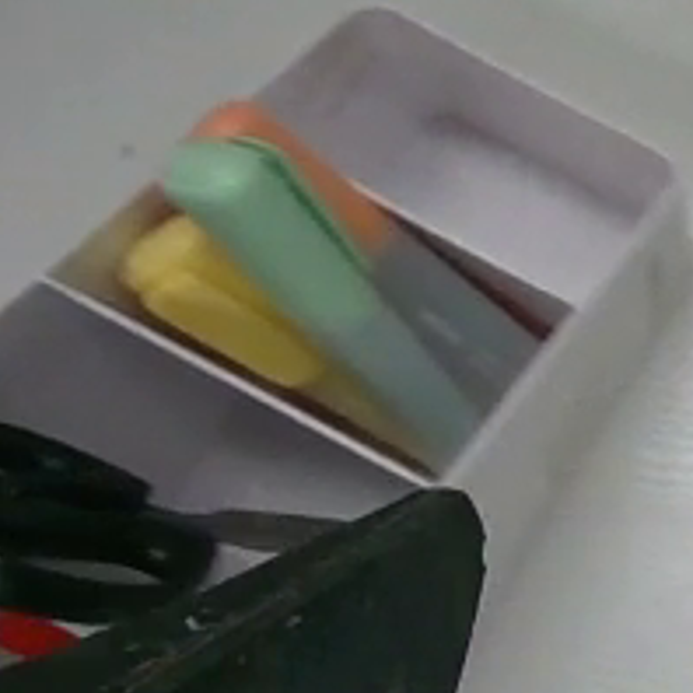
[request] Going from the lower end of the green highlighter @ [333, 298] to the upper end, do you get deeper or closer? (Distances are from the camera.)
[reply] closer
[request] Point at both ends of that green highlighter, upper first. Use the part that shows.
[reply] [194, 137] and [462, 448]
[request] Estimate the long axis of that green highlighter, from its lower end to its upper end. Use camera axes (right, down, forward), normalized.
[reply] (-0.51, -0.61, -0.61)
